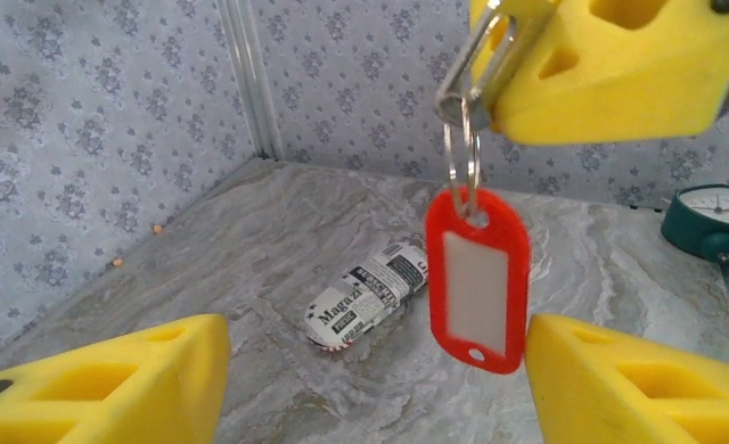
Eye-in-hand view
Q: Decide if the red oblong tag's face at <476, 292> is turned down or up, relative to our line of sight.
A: Down.
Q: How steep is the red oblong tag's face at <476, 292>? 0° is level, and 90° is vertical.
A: 86 degrees.
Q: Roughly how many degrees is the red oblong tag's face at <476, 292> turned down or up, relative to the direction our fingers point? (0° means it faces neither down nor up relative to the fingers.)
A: 3 degrees down.
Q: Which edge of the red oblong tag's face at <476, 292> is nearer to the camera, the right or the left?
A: The right edge.
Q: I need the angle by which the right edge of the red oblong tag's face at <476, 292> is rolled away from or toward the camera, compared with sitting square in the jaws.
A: 29 degrees toward the camera.
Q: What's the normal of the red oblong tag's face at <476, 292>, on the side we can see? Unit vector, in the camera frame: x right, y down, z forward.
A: x=-0.51, y=0.50, z=-0.70
